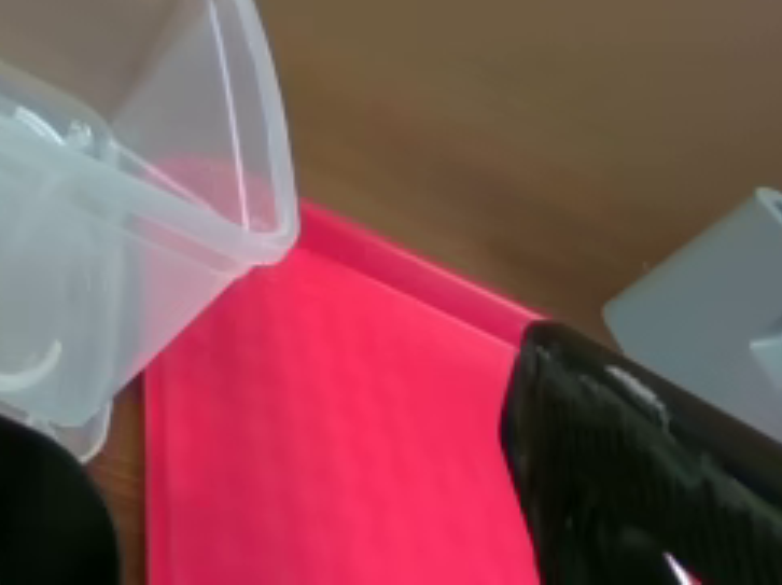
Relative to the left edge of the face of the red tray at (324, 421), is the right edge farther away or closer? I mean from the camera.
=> farther away
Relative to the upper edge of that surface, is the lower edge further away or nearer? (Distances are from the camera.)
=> nearer
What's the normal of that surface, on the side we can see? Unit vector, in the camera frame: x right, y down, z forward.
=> (0.59, -0.66, -0.46)
